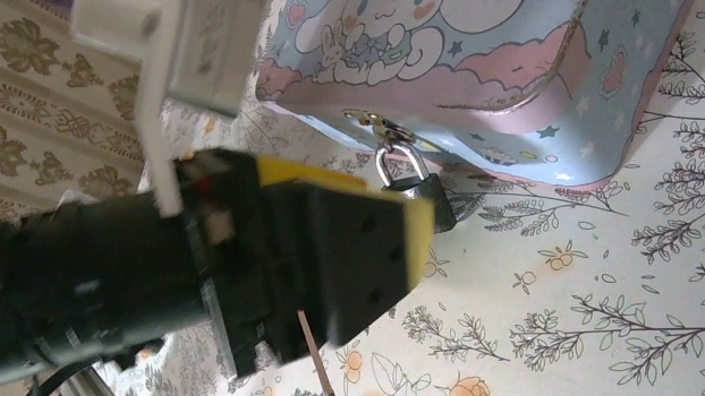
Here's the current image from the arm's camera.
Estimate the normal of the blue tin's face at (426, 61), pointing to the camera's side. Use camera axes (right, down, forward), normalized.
(-0.69, -0.32, -0.65)

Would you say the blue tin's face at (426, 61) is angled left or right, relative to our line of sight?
Left.

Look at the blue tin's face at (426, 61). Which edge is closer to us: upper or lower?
The lower edge.

